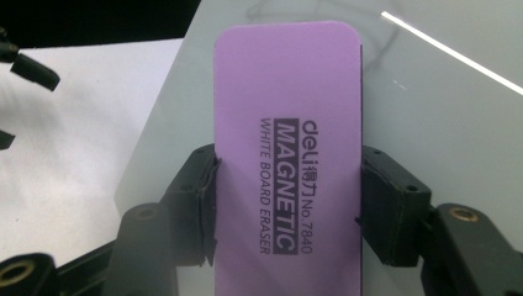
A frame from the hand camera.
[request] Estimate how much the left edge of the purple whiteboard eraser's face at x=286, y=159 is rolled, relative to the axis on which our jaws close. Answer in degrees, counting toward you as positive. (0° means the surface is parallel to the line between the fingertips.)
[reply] -8
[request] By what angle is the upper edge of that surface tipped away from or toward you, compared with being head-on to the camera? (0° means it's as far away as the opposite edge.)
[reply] Toward me by 3°
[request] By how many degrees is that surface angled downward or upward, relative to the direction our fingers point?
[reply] Upward by 17°
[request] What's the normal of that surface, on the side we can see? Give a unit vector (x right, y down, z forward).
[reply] [-0.13, 0.01, -0.99]
